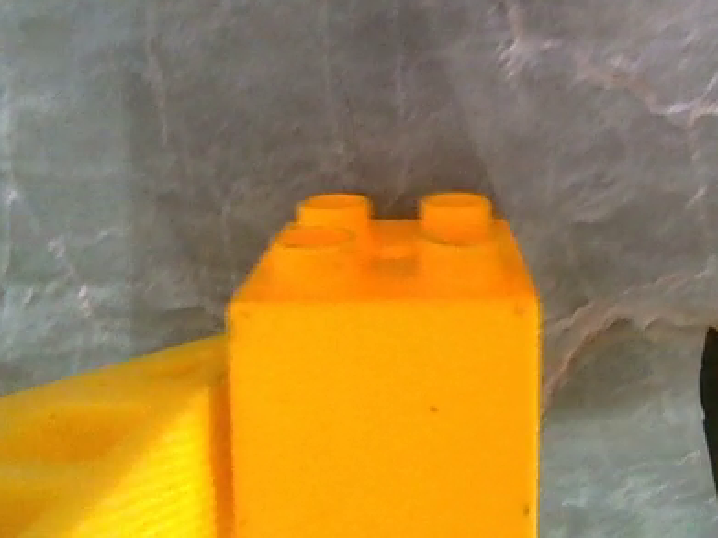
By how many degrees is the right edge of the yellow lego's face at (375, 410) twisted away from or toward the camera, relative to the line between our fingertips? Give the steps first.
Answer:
Normal (right, down, forward): (-0.14, 0.29, -0.95)
Line between the fingertips: (0.98, 0.01, -0.18)
Result: 2 degrees away
